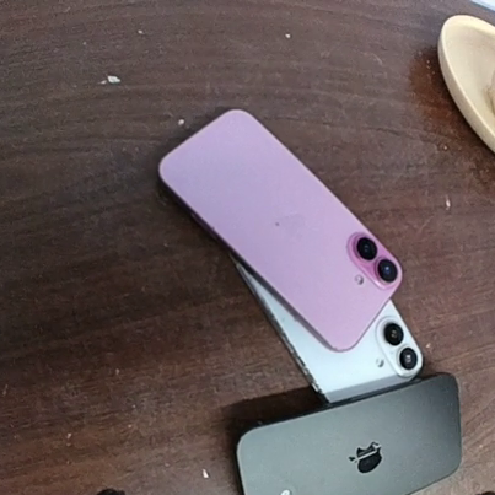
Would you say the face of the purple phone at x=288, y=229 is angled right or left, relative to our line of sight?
right
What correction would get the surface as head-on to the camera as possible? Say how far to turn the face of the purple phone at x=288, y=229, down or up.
turn it down by 21°
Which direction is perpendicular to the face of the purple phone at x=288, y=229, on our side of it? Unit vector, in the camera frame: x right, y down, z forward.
[0.25, -0.30, -0.92]
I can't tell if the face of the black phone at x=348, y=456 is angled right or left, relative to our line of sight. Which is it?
right
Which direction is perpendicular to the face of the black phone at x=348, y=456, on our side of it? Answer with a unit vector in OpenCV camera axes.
[0.28, -0.21, -0.94]
